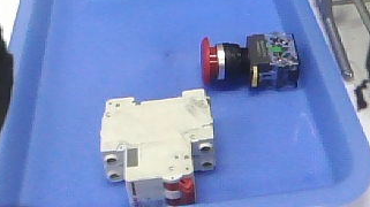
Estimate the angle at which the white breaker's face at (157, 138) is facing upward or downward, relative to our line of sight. Upward by 35 degrees.
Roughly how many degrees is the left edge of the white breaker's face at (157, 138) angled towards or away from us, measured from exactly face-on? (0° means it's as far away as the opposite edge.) Away from us by 6 degrees.
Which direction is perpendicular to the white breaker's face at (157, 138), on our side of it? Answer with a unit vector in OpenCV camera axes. [-0.05, -0.61, -0.79]
